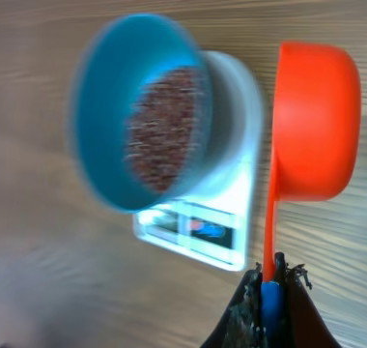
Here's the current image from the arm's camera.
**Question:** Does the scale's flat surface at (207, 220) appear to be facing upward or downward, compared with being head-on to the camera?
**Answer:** Downward.

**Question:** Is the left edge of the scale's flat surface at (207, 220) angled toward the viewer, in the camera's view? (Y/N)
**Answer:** N

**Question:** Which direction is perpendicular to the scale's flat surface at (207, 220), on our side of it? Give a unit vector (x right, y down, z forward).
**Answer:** [-0.70, 0.11, -0.71]

